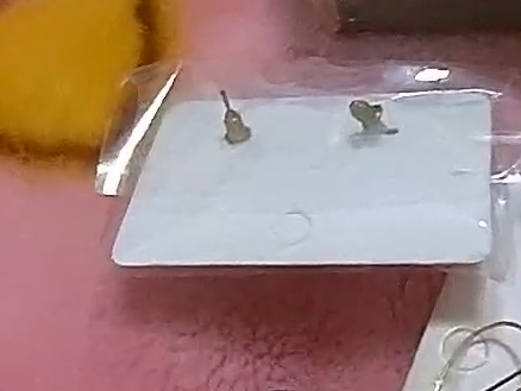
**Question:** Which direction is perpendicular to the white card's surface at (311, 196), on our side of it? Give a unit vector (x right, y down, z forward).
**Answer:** (-0.24, -0.60, -0.76)

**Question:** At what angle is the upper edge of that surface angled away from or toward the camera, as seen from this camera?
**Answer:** 38° away.

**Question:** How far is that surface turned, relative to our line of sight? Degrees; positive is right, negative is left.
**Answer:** -13

